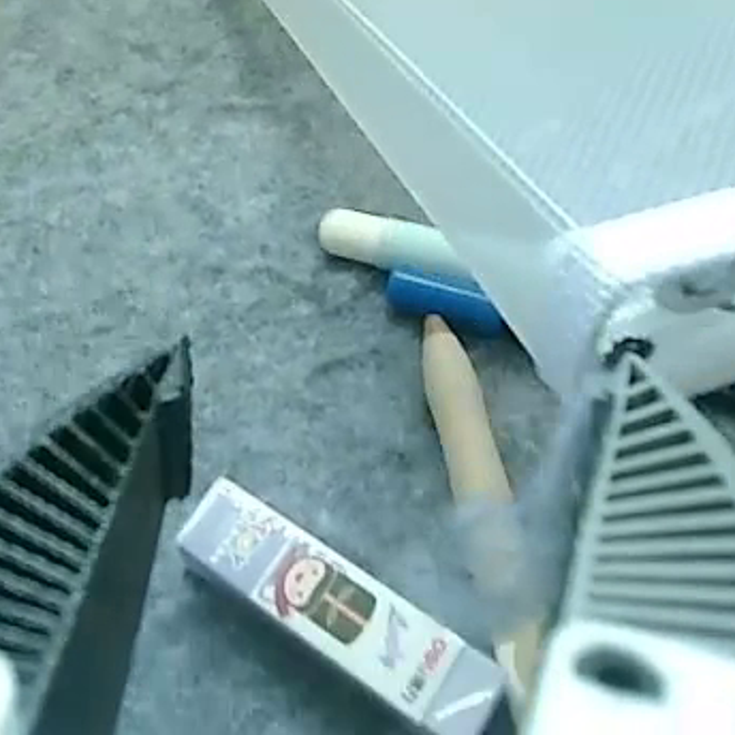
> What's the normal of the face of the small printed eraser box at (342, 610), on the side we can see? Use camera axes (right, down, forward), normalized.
(0.03, -0.47, -0.88)
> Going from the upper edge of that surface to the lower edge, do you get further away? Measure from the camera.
no
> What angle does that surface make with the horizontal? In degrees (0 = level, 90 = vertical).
2°
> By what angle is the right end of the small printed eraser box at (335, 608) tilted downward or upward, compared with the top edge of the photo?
down by 35°
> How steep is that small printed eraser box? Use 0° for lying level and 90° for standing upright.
1°
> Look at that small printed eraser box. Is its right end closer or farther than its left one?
closer
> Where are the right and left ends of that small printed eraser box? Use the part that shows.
(490, 718) and (195, 510)
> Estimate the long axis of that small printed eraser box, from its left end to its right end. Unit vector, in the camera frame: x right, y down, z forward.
(0.85, 0.47, -0.23)
